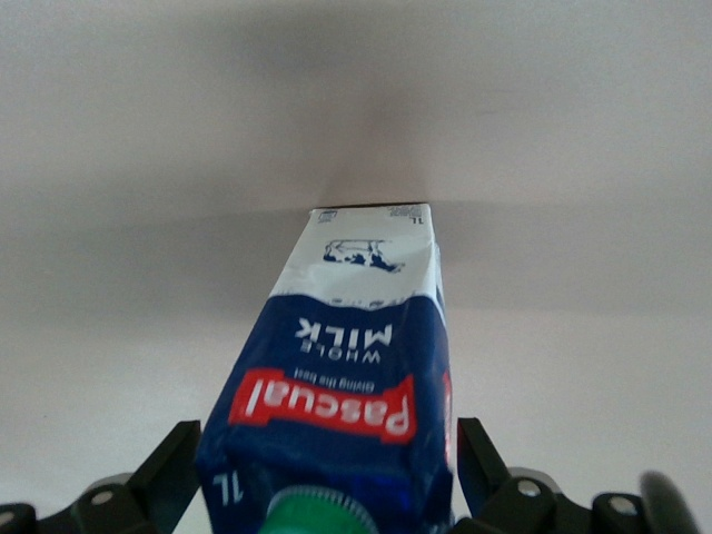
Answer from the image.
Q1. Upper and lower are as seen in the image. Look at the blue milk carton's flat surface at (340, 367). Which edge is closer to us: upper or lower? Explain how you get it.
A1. Normal (right, down, forward): (-0.03, -0.86, -0.52)
Result: Lower

